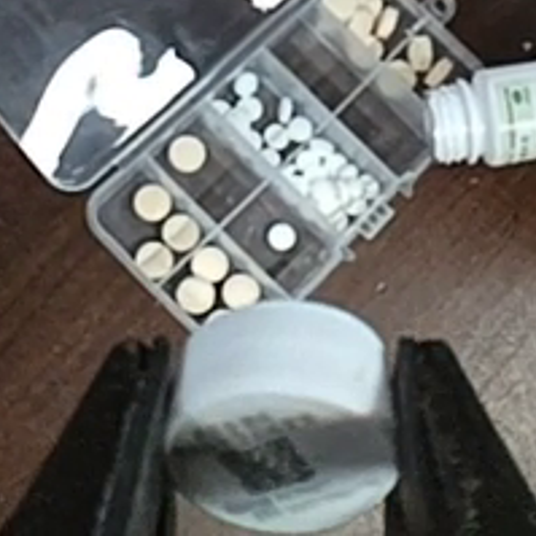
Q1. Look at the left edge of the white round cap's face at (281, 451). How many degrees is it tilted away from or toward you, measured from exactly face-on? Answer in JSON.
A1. {"direction": "away", "degrees": 3}

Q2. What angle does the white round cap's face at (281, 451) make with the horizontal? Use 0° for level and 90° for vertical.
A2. 48°

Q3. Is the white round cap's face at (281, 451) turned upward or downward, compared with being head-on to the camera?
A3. down

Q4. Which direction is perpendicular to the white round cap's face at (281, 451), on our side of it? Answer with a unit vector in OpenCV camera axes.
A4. [-0.05, 0.65, -0.76]

